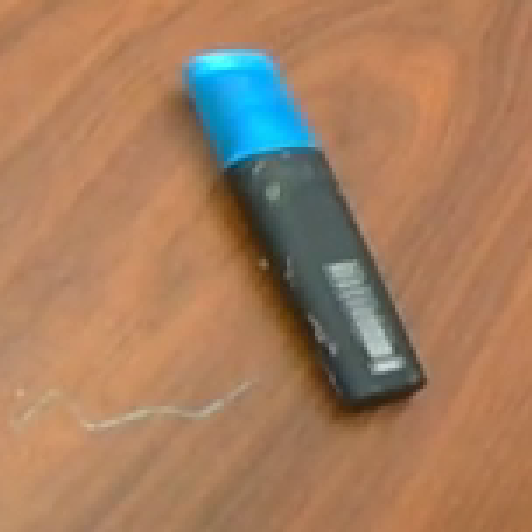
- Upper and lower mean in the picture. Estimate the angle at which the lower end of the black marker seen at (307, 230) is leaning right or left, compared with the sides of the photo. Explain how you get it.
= Ends: lower (390, 401); upper (219, 49)
Result: Right by 26 deg
